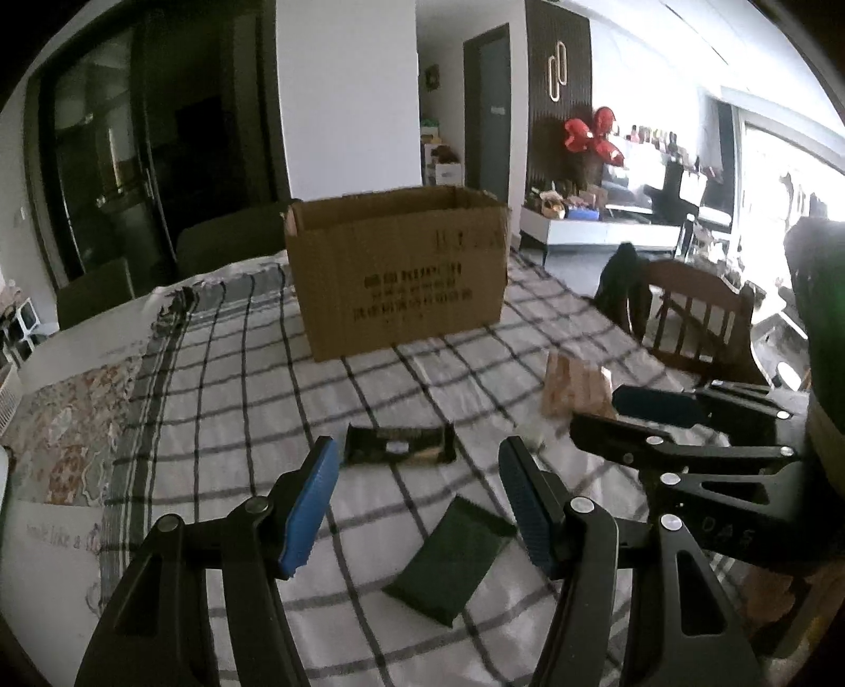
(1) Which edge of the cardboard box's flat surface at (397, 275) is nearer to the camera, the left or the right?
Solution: the left edge
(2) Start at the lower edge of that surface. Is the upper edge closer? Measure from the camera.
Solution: yes
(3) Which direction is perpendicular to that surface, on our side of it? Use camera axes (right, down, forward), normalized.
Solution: [0.31, 0.60, -0.74]
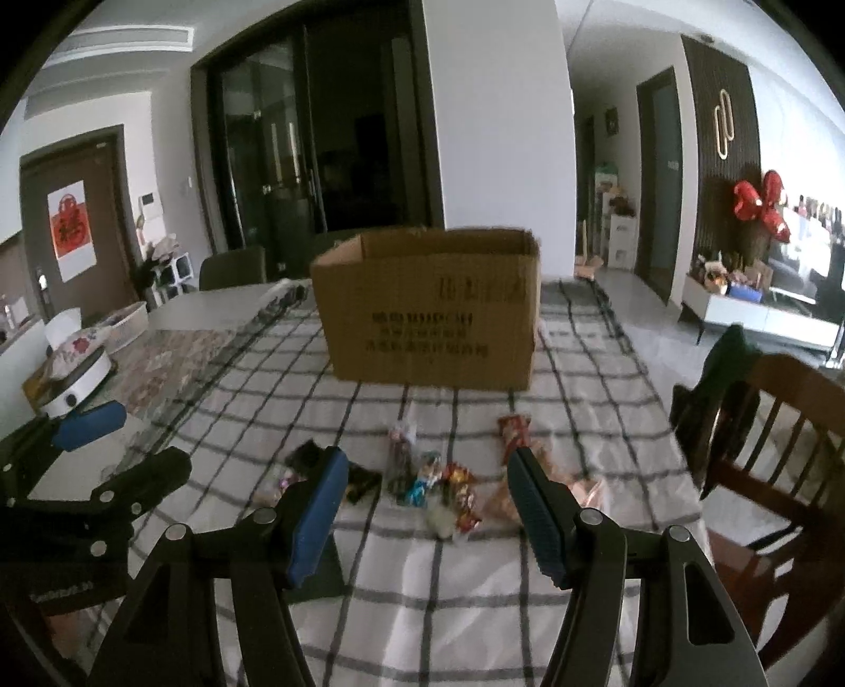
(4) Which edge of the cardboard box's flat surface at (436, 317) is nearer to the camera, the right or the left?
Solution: the right edge
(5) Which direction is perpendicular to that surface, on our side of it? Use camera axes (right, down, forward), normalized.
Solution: [-0.23, 0.52, -0.82]
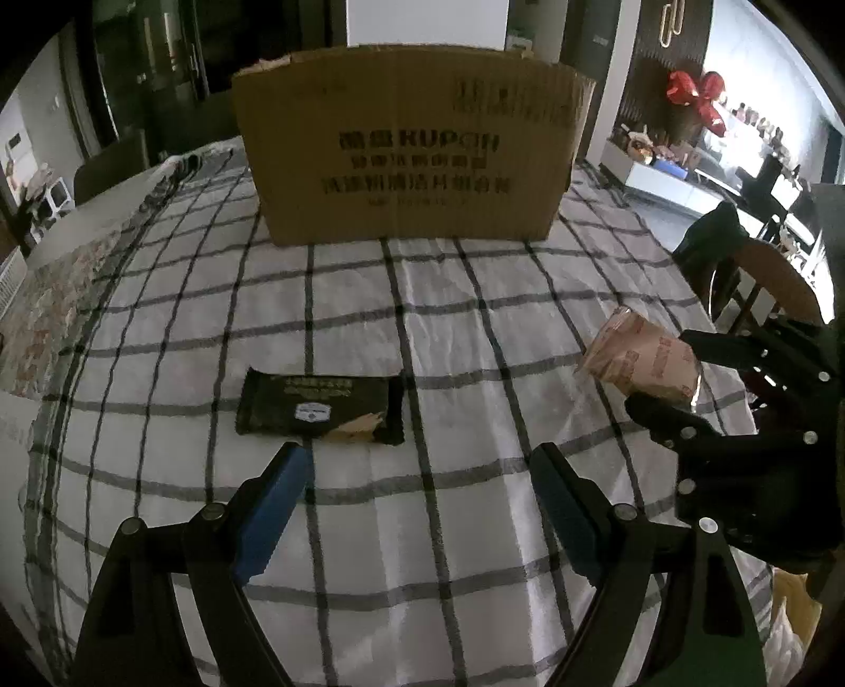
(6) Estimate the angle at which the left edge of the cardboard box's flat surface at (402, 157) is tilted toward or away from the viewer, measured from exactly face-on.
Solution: 1 degree toward the viewer
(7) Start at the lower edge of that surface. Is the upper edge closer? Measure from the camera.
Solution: yes
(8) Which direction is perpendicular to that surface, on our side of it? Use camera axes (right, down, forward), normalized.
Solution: [0.06, 0.84, -0.54]
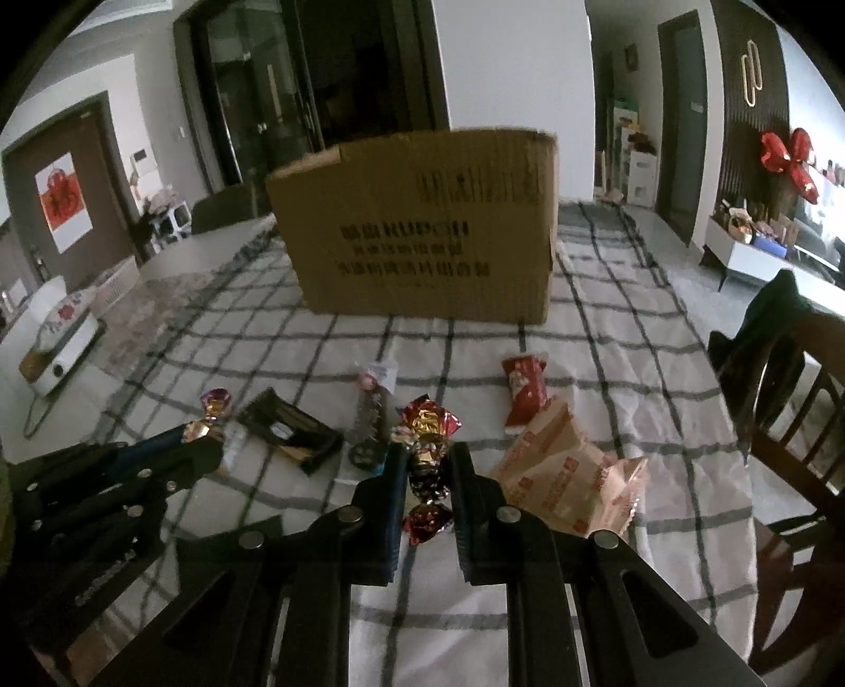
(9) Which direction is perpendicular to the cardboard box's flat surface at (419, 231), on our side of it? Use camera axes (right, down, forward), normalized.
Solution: [-0.26, 0.68, -0.68]
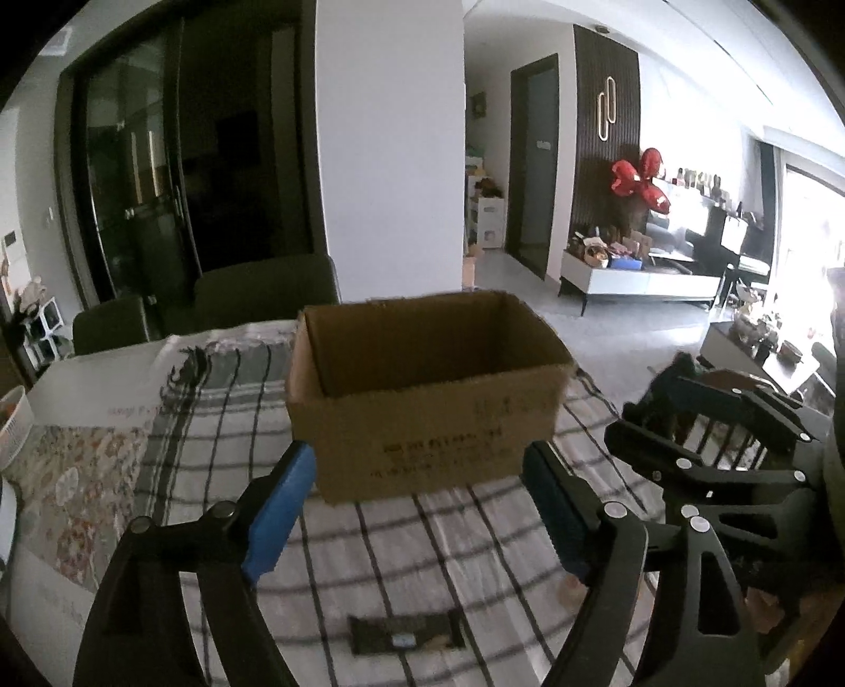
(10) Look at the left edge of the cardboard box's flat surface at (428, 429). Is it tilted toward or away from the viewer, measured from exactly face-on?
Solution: toward the viewer
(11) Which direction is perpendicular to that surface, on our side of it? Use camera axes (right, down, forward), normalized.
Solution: [0.19, 0.55, -0.81]
